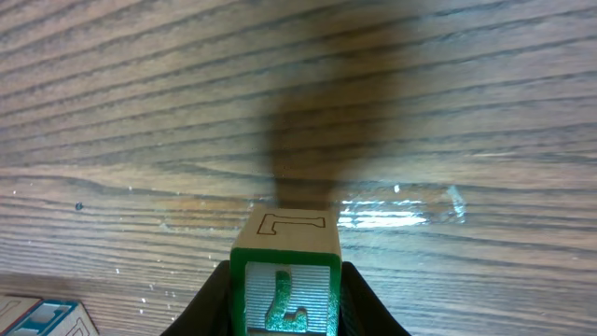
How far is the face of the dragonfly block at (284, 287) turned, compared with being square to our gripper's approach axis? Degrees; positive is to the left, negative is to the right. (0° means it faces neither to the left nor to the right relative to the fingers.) 3
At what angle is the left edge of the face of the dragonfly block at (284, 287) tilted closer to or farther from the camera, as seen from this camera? Farther by 5°.
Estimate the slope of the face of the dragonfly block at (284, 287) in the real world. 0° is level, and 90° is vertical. 21°.
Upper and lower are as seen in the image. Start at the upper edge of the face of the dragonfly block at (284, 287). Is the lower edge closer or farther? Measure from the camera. Farther.
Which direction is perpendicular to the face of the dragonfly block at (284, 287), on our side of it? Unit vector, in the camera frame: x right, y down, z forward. [-0.04, 0.11, -0.99]
